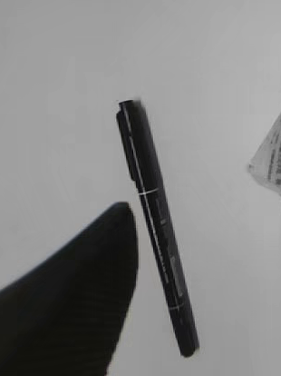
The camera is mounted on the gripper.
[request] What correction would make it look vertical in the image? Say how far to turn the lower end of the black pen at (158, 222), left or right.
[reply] Turn it left by 14°
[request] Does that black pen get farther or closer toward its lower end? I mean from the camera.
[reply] Farther
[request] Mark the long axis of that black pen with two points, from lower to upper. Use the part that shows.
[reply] (191, 355) and (127, 100)
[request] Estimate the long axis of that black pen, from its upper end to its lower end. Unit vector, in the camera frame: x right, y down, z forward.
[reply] [0.25, 0.97, 0.07]
